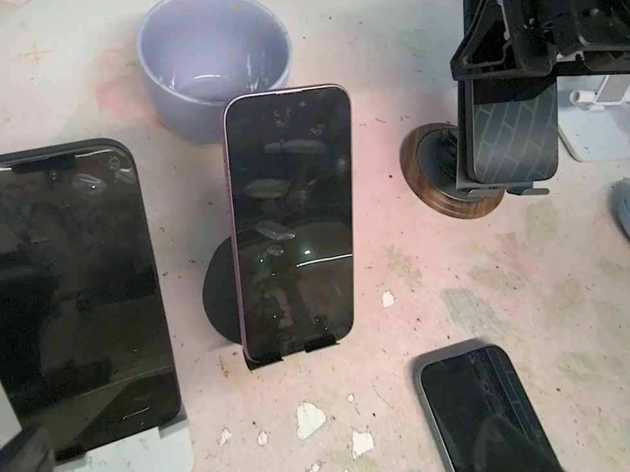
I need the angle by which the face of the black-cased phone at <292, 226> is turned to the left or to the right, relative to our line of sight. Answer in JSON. {"direction": "right", "degrees": 23}
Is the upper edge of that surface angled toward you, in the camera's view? yes
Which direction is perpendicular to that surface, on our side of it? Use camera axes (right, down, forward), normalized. (0.41, 0.35, -0.84)
